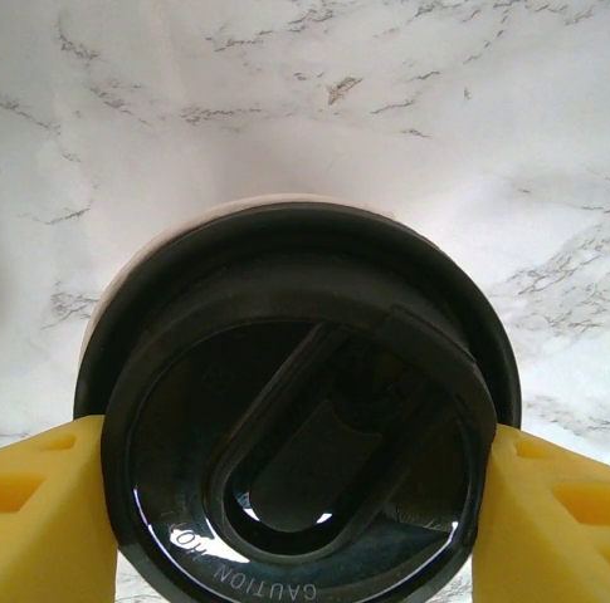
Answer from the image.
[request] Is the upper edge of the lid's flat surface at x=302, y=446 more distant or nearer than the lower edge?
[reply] Nearer.
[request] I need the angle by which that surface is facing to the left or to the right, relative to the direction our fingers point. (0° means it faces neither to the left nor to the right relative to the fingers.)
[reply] 0 degrees.
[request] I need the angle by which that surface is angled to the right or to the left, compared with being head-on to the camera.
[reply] 0 degrees.
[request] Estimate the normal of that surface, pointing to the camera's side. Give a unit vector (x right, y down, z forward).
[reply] x=0.00, y=0.25, z=-0.97
